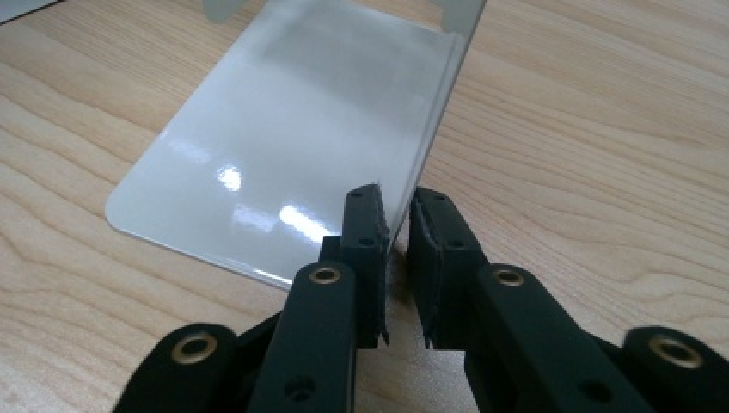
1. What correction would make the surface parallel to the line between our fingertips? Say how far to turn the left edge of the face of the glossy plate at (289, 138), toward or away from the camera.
turn it away from the camera by 5 degrees
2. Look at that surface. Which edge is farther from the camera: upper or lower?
the upper edge
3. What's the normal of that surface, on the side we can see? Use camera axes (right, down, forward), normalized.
(0.09, -0.51, -0.86)
